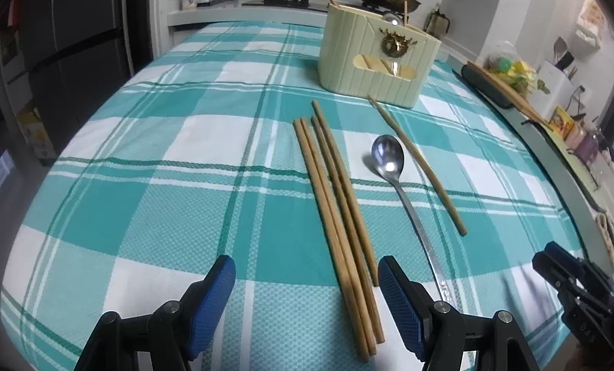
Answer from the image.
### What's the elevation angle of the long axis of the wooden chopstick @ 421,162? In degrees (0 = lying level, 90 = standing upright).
0°.

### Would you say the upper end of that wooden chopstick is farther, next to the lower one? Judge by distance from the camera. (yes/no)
Yes.

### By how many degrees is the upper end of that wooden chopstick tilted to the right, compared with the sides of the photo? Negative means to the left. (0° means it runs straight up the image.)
-35

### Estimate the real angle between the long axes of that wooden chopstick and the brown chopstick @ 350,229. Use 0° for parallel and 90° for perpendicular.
5°.

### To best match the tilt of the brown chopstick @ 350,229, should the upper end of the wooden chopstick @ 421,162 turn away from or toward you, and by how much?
Turn it away from me by 4°.

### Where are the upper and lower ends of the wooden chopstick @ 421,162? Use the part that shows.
369,95 and 465,234

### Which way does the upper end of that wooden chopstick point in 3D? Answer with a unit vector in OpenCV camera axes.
(-0.24, -0.75, 0.61)

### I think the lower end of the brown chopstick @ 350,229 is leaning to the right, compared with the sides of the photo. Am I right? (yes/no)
Yes.

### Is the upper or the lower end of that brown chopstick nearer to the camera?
Lower.

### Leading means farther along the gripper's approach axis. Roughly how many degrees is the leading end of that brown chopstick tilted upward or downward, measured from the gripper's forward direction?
Up by 37°.

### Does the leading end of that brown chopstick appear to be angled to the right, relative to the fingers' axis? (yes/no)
No.

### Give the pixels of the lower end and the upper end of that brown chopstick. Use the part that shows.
380,343 and 314,115

